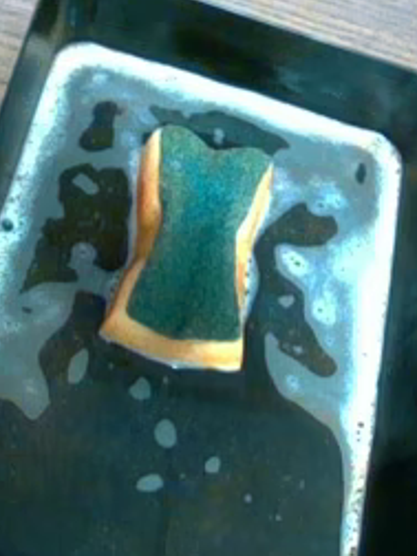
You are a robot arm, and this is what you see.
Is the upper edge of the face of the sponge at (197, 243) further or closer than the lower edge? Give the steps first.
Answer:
Normal (right, down, forward): (0.25, -0.40, -0.88)
Result: Further.
